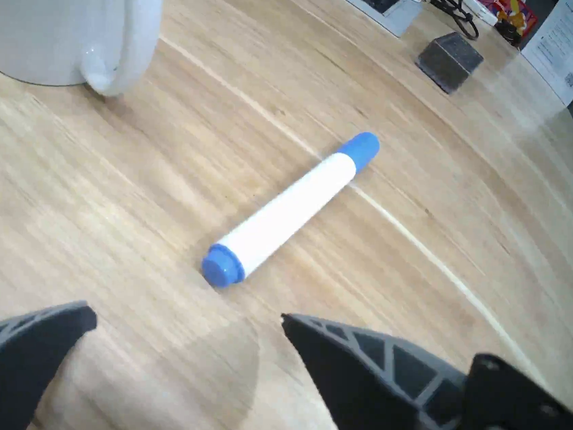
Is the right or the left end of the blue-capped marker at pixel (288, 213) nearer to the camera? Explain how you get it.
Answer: Ends: left (207, 280); right (375, 136)
Axis, right to left (right, down, forward): x=-0.54, y=0.48, z=-0.69
Result: Left
